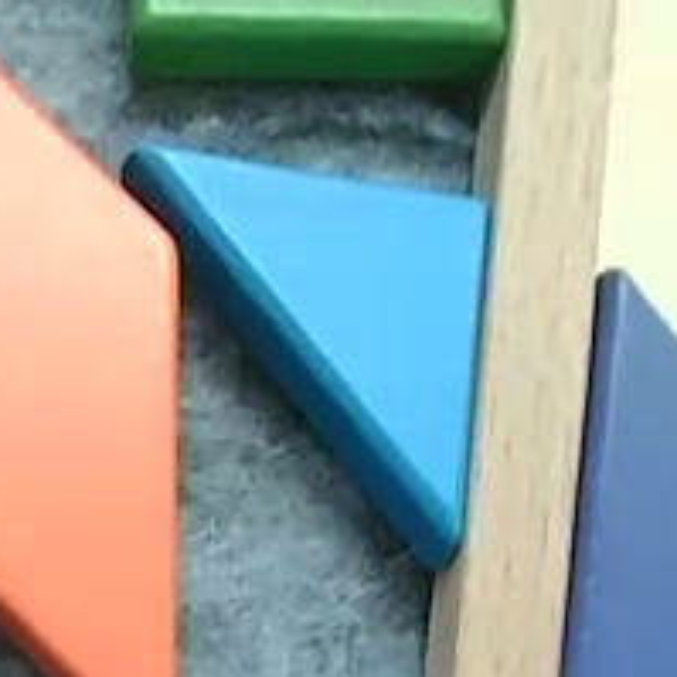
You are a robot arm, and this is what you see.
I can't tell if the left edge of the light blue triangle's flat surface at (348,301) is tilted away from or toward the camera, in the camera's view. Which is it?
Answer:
Toward the camera
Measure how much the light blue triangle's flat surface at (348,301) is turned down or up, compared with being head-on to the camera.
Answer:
Up by 28°
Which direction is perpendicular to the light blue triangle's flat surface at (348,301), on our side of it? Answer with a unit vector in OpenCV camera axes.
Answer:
x=0.23, y=-0.43, z=-0.87
